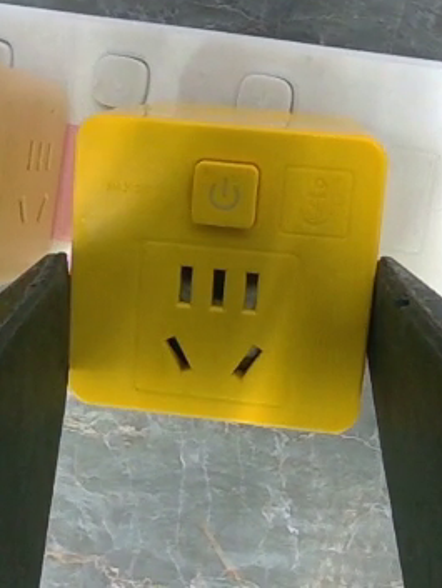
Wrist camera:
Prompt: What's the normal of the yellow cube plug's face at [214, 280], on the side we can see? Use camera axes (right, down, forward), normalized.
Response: (-0.10, 0.27, -0.96)

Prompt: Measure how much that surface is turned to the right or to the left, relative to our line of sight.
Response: 6° left

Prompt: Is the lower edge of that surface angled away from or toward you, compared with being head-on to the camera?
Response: away

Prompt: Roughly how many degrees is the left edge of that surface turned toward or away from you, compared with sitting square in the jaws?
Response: 5° away

